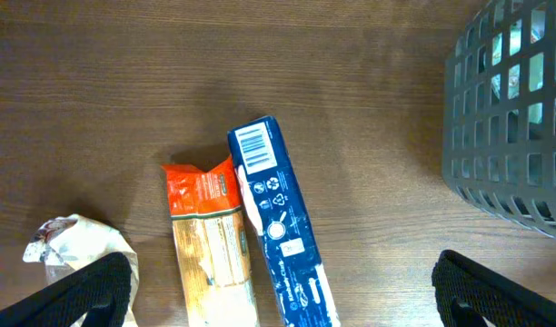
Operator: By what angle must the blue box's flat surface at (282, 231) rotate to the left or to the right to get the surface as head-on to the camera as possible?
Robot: turn it right by 1 degree
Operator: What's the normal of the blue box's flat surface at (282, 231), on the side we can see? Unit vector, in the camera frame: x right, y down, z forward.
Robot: x=-0.03, y=-0.01, z=-1.00
